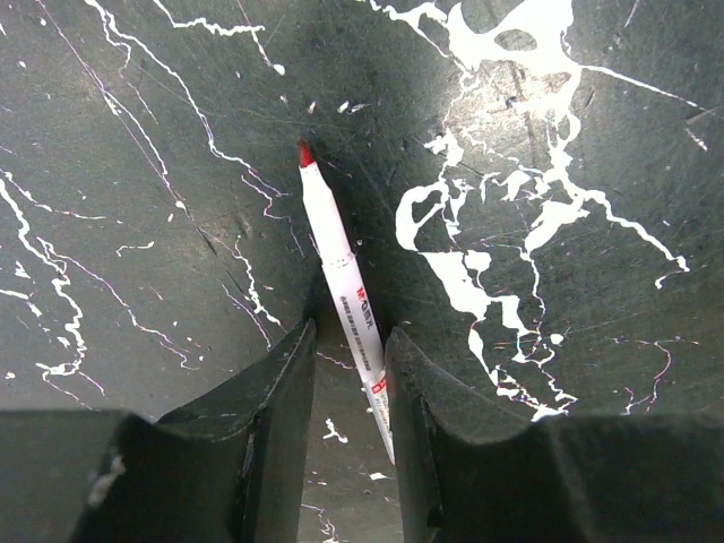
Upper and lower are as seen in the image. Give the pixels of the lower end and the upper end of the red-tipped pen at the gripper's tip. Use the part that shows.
(397, 462) and (303, 140)
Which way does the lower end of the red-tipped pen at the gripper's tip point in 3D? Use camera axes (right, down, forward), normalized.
(0.22, 0.83, 0.51)
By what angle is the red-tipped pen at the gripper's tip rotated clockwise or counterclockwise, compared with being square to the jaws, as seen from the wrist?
CCW by 14°
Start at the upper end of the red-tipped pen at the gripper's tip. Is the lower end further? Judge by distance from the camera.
yes
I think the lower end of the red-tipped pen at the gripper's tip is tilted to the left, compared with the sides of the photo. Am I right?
no
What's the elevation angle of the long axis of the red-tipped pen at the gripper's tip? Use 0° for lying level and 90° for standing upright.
1°
